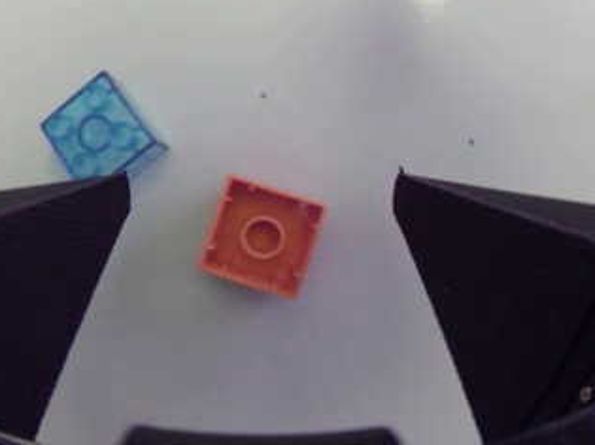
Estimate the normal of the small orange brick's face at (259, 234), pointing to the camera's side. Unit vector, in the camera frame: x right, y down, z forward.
[0.02, 0.17, -0.99]
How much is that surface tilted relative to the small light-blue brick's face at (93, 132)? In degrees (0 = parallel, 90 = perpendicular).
7 degrees.
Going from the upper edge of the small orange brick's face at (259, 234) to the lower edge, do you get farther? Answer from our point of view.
Yes.
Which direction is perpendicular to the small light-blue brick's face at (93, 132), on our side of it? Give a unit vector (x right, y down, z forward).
[0.09, 0.06, -0.99]
